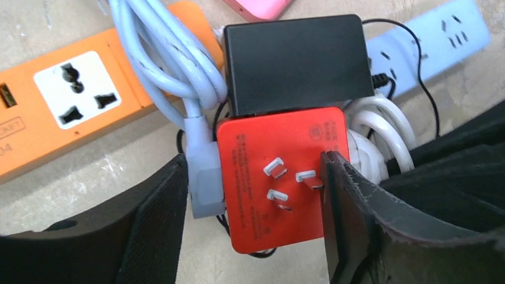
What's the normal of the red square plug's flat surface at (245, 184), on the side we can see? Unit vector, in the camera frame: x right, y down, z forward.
(0.10, 0.12, -0.99)
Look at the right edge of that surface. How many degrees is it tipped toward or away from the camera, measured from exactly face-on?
5° away
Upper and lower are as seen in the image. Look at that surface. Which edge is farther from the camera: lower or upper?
lower
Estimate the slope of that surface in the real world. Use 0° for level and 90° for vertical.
7°
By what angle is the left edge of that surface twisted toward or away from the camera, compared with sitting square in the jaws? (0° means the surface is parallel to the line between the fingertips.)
10° toward
